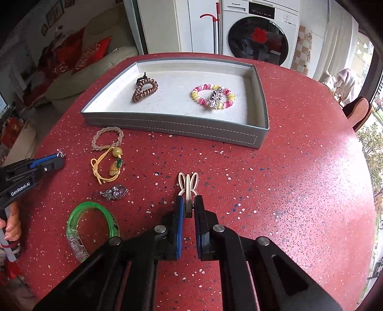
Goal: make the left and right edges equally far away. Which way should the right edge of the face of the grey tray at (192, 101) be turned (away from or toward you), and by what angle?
turn it away from me by 6 degrees
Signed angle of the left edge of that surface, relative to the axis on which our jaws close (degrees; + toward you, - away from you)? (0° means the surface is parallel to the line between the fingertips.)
-5
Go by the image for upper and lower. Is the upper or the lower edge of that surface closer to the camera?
the lower edge
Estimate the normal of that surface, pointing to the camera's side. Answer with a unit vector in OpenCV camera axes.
[-0.06, -0.56, -0.83]
